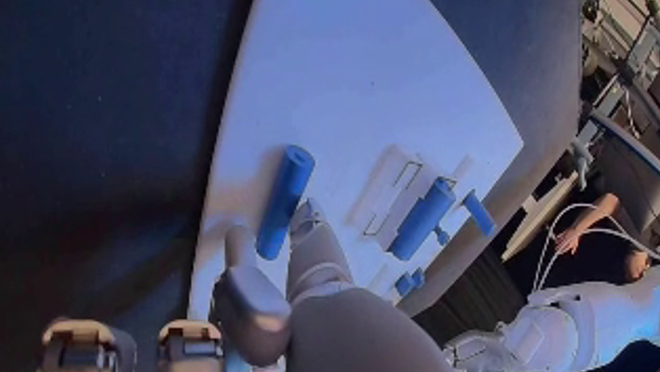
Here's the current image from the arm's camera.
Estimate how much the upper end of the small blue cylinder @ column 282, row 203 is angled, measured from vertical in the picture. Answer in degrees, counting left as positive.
-21
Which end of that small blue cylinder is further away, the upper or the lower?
The lower end.
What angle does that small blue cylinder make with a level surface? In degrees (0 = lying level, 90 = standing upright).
0°.
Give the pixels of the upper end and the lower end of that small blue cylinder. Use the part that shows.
column 303, row 149 and column 262, row 257
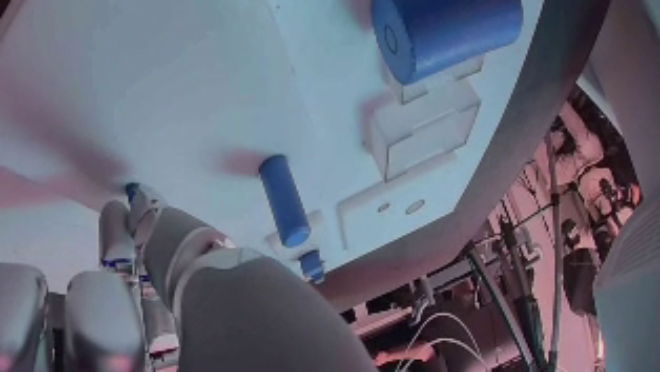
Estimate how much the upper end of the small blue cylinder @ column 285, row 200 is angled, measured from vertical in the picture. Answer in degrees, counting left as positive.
19
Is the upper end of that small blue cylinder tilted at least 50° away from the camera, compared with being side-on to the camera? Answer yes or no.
No.
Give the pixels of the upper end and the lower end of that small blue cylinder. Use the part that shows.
column 270, row 157 and column 299, row 244
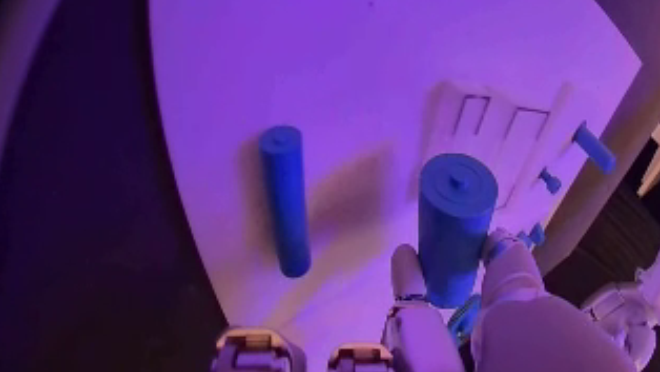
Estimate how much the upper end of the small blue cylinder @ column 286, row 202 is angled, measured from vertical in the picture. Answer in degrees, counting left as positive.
8
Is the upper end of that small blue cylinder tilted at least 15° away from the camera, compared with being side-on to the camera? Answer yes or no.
No.
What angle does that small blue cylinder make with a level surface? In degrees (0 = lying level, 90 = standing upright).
2°.
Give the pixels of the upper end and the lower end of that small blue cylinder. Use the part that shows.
column 277, row 126 and column 299, row 276
